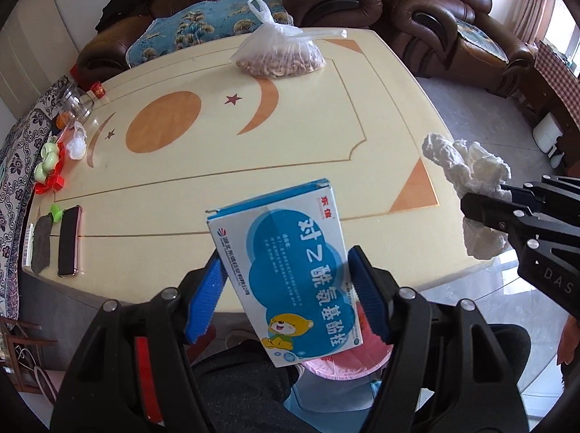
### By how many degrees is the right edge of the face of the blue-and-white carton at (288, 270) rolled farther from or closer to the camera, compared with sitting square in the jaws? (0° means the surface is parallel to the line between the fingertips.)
farther by 2°

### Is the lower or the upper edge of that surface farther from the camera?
lower

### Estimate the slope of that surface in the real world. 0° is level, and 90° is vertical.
34°

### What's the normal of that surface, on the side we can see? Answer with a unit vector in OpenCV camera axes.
(0.04, 0.24, -0.97)

